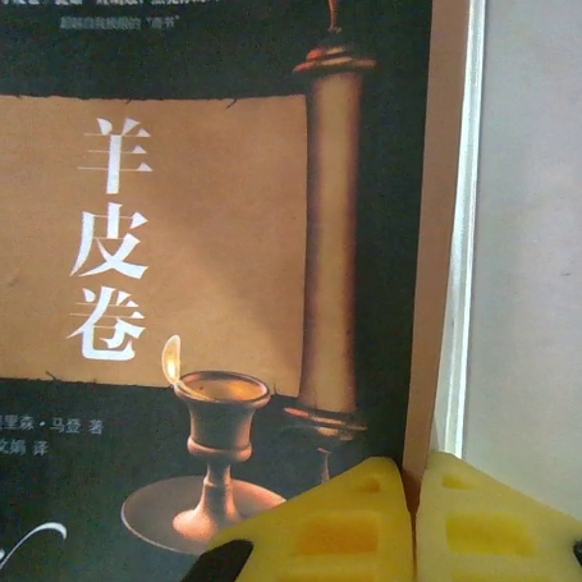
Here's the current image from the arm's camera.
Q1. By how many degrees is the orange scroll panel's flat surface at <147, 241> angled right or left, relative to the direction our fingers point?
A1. Left by 9 degrees.

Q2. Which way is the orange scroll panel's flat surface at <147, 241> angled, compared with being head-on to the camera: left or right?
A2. Left.

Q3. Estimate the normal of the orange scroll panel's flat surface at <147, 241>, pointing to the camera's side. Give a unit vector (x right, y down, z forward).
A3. [-0.37, 0.05, -0.93]

